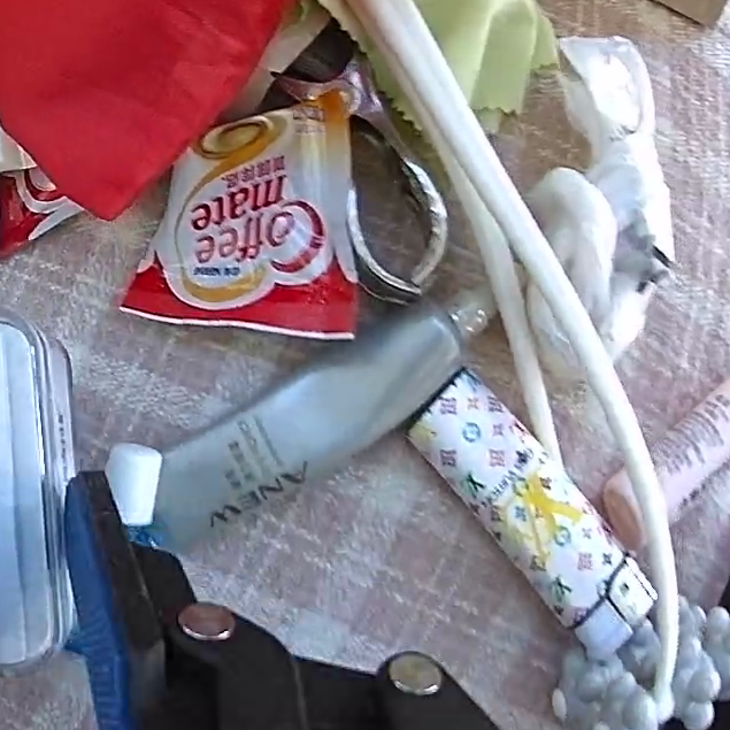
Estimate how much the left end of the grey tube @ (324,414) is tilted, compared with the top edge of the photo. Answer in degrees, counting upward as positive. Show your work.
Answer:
Ends: left (150,517); right (487,299)
Result: -33
